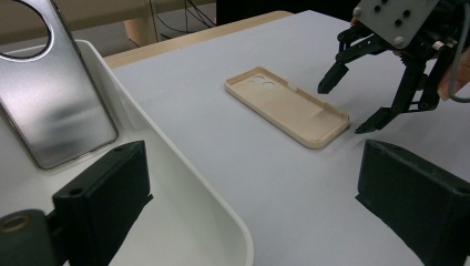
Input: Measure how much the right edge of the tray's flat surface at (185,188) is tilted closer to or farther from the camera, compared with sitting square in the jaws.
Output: Closer by 50°
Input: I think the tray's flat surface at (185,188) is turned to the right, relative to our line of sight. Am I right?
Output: No
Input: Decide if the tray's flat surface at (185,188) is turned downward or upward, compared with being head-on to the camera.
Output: Down
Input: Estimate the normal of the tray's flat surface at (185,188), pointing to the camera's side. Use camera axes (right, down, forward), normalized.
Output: (-0.77, 0.40, -0.50)
